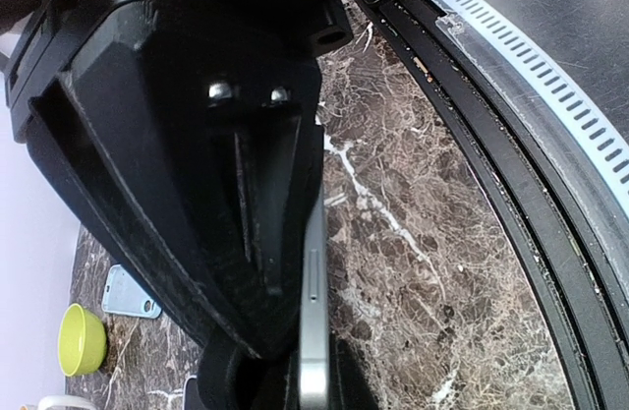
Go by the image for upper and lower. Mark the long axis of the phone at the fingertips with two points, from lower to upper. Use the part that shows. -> (312, 409) and (315, 183)
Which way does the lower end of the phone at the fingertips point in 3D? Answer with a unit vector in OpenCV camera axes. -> x=-0.01, y=0.69, z=-0.72
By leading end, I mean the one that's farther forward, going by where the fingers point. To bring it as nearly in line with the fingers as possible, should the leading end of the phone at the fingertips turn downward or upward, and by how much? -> Turn it 15 deg down.
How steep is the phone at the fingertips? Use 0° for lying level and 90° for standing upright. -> 18 deg.
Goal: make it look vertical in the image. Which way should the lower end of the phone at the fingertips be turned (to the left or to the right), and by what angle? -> Turn it 1 deg right.
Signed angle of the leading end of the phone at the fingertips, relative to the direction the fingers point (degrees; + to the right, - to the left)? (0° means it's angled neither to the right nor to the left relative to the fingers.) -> 1
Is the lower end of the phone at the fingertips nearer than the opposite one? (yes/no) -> Yes.
